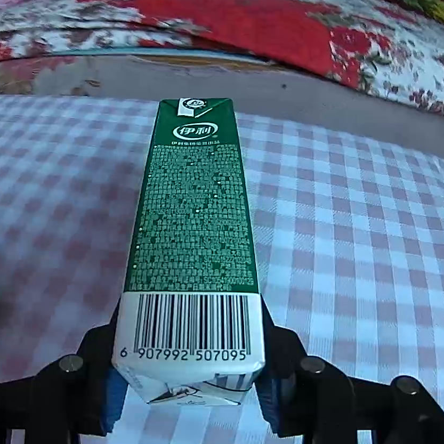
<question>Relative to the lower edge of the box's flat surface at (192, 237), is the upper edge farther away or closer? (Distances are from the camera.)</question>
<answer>Farther away</answer>
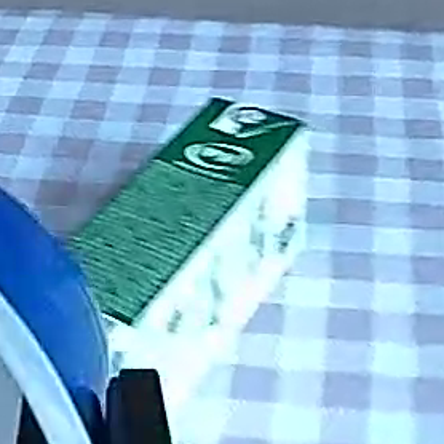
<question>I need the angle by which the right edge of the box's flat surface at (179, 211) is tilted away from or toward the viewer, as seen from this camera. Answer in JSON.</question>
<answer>{"direction": "toward", "degrees": 4}</answer>
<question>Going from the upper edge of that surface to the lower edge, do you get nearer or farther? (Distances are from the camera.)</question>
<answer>Nearer</answer>
